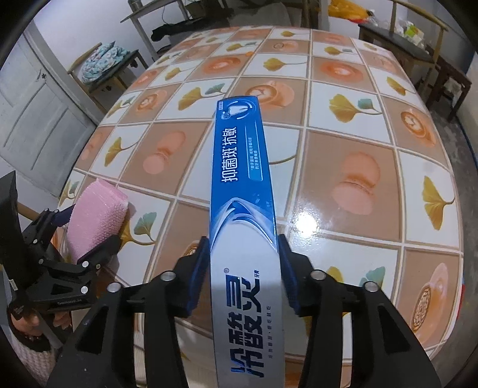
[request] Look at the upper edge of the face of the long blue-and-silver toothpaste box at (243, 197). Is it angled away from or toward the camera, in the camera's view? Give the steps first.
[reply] Normal (right, down, forward): (-0.12, -0.39, -0.91)
Result: Away from the camera
